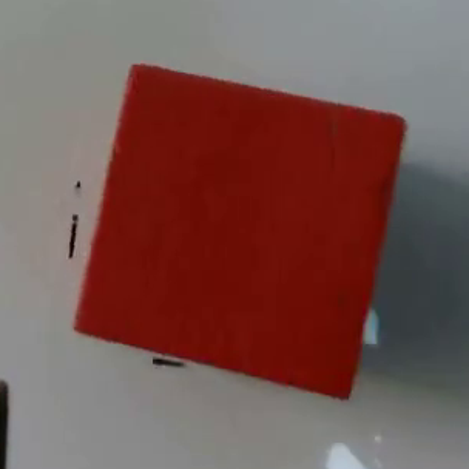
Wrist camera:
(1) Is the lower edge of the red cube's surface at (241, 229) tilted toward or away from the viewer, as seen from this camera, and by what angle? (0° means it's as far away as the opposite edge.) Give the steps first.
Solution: Normal (right, down, forward): [0.04, -0.04, -1.00]
Result: 2° toward
